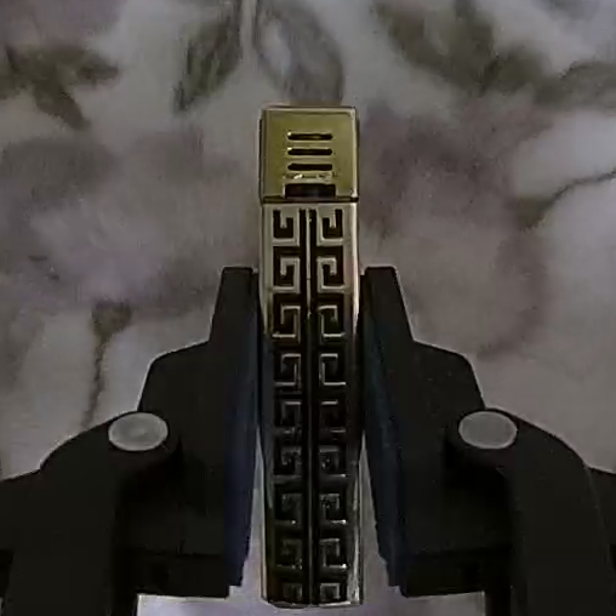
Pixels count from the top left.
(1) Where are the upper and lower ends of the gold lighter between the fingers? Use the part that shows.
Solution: x=307, y=108 and x=313, y=605
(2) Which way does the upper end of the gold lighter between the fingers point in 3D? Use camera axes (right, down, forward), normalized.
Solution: (-0.01, -1.00, 0.05)
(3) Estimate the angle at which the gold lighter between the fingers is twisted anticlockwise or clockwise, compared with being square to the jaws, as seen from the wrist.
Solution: 1 deg anticlockwise
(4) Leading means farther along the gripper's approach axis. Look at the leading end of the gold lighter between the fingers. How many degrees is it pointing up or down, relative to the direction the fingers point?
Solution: 56 deg up
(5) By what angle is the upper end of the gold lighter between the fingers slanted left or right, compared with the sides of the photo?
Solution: 1 deg left
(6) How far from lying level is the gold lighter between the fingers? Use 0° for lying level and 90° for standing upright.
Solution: 3 deg
